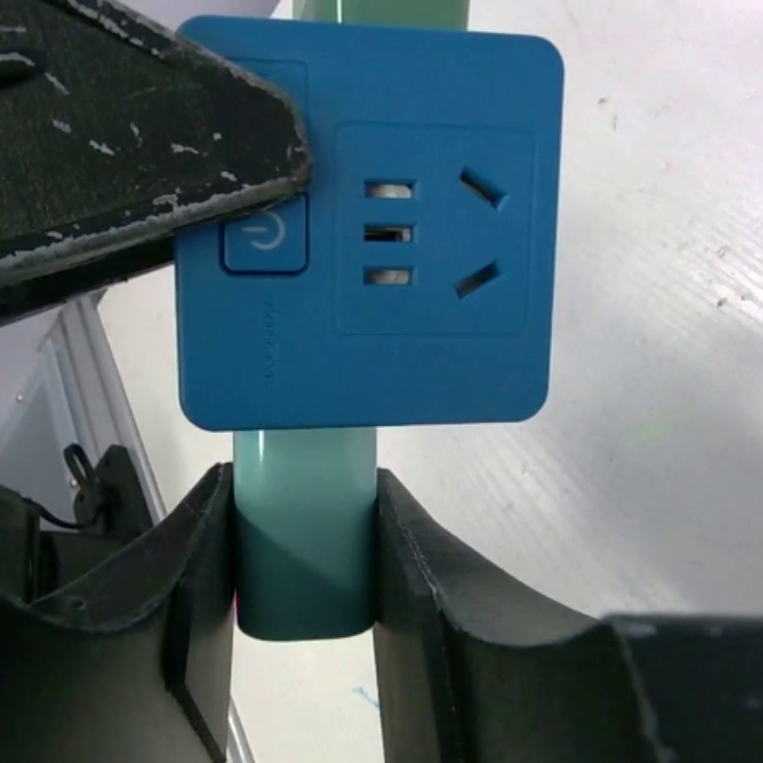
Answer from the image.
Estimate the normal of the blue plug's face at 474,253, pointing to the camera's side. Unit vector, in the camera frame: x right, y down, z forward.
[0.23, 0.12, -0.97]

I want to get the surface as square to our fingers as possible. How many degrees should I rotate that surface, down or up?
Turn it 41° down

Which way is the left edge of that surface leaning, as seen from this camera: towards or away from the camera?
Towards

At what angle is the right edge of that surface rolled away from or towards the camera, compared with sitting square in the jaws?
8° away

